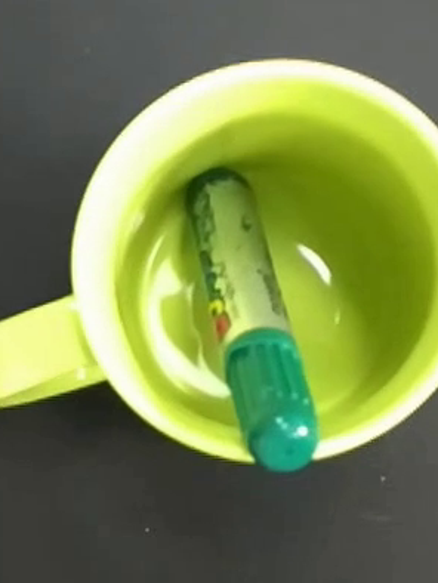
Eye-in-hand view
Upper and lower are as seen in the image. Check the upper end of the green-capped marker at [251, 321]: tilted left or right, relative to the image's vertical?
left
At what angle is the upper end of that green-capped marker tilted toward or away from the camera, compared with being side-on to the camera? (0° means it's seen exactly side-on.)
57° away
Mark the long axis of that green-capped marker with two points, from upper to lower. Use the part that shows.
[214, 169] and [288, 471]
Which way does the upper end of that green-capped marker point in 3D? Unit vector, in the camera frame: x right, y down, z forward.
(-0.12, -0.53, 0.84)
